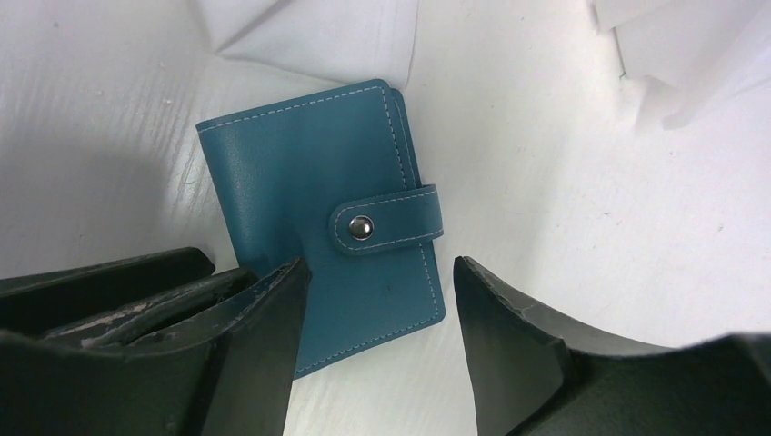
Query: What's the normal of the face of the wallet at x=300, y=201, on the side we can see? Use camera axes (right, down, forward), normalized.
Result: [0.21, 0.13, -0.97]
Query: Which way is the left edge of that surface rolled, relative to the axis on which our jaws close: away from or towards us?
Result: towards
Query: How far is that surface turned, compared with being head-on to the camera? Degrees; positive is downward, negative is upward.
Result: 5
